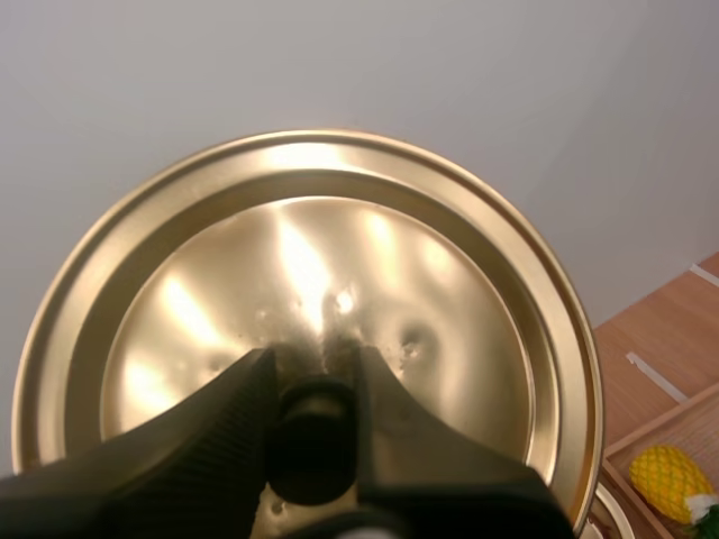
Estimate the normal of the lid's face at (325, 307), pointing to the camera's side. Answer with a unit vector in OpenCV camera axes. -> x=0.00, y=-0.03, z=-1.00
